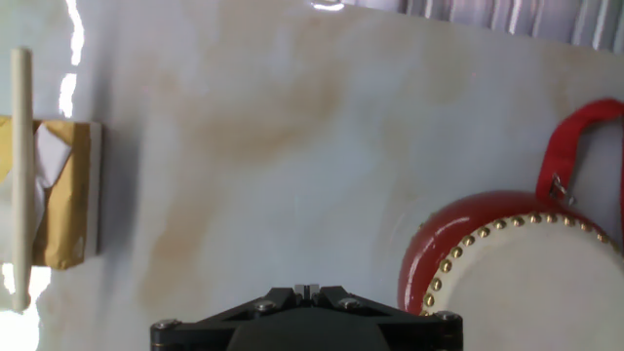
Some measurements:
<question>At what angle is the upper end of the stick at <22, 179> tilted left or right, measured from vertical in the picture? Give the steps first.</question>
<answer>Ends: upper <23, 48>; lower <23, 310>
Result: 0 degrees.</answer>
